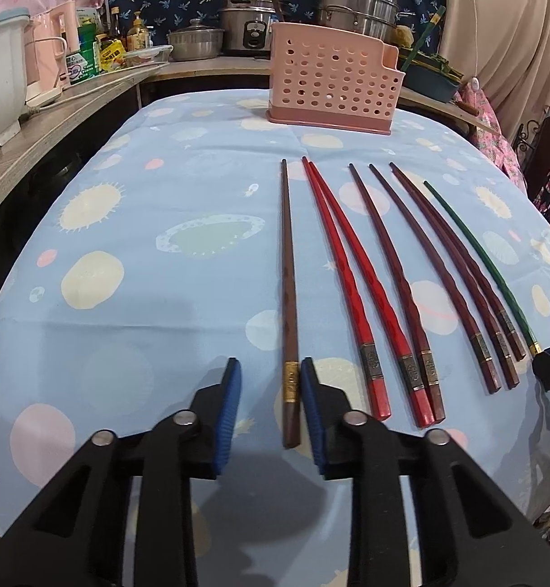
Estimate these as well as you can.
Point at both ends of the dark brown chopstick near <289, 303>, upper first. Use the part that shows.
<283, 159> and <291, 448>

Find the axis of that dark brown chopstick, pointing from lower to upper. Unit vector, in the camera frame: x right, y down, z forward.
(0.00, -0.81, 0.58)

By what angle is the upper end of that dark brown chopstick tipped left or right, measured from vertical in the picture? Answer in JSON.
{"direction": "left", "degrees": 2}

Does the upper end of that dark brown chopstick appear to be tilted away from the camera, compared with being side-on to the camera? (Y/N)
Y

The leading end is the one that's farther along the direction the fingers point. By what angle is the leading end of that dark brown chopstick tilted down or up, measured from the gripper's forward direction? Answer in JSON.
{"direction": "up", "degrees": 39}

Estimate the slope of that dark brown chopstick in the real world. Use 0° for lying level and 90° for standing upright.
0°

